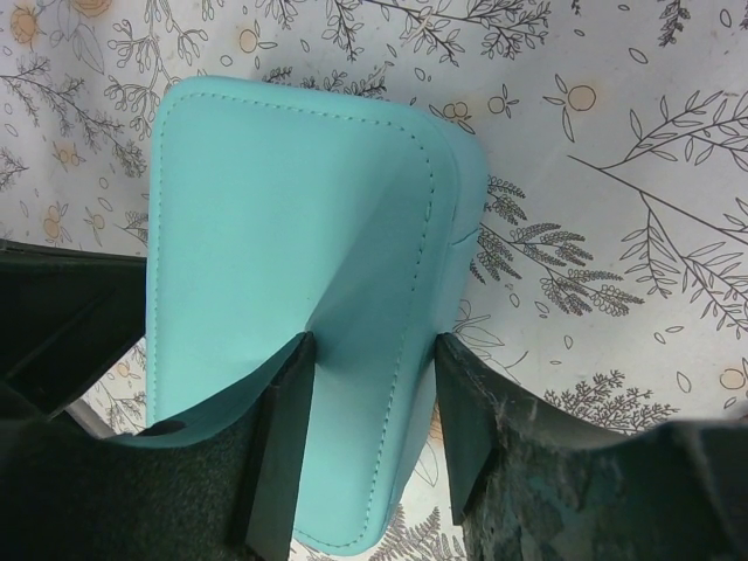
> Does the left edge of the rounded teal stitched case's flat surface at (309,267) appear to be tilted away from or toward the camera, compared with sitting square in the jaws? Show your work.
Normal (right, down, forward): [-0.38, 0.22, -0.90]
Line between the fingertips: [1.00, 0.00, -0.02]
Result: Away
